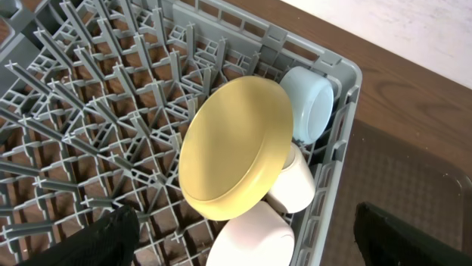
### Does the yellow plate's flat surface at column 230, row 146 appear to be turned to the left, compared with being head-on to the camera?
yes

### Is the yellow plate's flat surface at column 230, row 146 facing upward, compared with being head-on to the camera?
yes

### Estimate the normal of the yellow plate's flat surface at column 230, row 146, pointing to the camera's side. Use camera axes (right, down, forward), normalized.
(-0.70, -0.39, -0.61)

